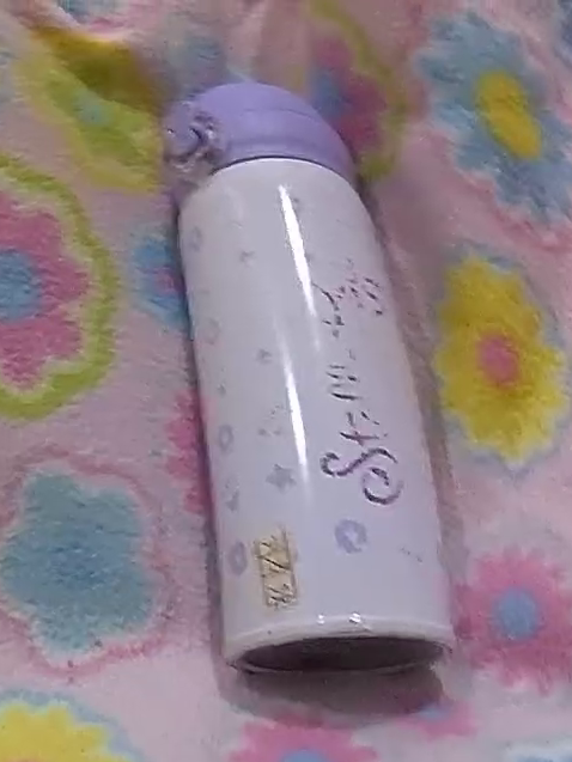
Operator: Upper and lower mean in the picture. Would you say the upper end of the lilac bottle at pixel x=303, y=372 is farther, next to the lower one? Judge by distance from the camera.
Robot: yes
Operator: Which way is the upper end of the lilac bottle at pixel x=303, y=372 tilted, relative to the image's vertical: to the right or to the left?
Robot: left
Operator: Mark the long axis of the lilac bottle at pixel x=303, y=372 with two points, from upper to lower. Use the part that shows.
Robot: x=227, y=83 and x=346, y=673
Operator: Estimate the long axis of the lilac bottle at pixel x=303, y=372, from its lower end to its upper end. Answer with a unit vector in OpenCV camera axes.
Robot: (-0.13, -0.86, 0.50)
